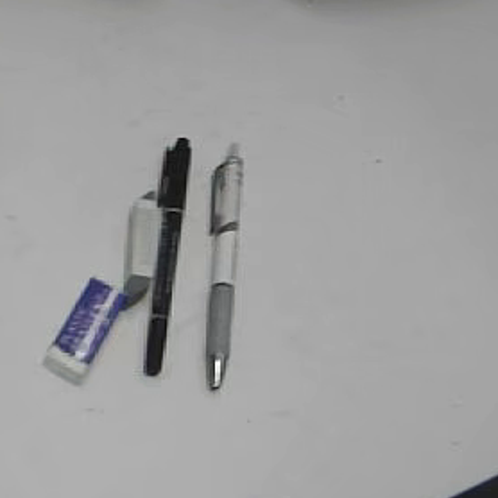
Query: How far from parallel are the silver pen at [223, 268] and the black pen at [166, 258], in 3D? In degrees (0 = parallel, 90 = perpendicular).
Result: 1°.
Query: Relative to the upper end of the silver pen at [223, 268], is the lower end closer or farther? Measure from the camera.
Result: Closer.
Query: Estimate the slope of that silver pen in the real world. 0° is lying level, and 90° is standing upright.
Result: 1°.
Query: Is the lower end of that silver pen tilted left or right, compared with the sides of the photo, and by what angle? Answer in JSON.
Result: {"direction": "left", "degrees": 3}
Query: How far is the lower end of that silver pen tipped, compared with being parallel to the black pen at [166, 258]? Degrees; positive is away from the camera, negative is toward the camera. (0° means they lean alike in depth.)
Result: 0
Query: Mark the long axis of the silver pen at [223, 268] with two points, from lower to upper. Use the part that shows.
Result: [216, 389] and [231, 144]
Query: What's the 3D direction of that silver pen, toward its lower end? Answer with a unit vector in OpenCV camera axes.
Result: x=-0.03, y=0.83, z=-0.56
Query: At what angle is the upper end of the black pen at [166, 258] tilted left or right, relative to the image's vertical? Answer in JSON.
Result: {"direction": "right", "degrees": 6}
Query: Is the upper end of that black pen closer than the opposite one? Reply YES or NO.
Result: NO
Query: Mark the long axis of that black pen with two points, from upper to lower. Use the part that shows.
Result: [179, 138] and [153, 375]
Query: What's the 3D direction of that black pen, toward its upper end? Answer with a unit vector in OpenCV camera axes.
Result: x=0.04, y=-0.83, z=0.56
